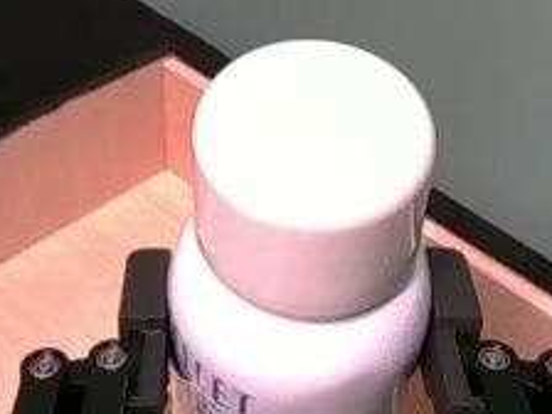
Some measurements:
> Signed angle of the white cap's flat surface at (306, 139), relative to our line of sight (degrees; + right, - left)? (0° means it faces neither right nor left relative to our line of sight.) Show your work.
Normal (right, down, forward): x=0.01, y=-0.58, z=-0.81
Result: 2
